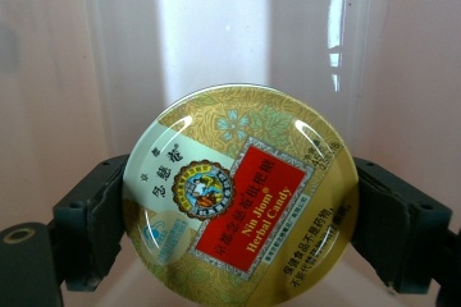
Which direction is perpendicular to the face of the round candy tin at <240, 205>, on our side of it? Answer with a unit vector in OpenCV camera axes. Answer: (0.06, 0.20, -0.98)
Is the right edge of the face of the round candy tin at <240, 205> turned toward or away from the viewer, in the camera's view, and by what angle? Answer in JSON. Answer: {"direction": "away", "degrees": 6}
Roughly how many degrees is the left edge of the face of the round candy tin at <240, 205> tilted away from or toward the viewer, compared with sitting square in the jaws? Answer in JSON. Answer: {"direction": "away", "degrees": 1}
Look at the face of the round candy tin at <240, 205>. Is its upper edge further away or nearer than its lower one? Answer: Nearer.
